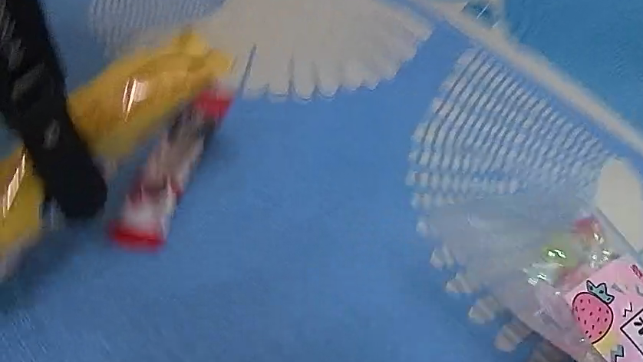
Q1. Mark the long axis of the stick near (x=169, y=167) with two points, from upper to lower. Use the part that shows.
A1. (x=215, y=86) and (x=129, y=252)

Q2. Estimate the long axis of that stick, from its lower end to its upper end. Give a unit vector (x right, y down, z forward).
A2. [0.17, -0.64, 0.75]

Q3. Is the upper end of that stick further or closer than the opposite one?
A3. further

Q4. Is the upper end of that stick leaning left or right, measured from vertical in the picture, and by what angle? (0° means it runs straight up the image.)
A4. right by 27°

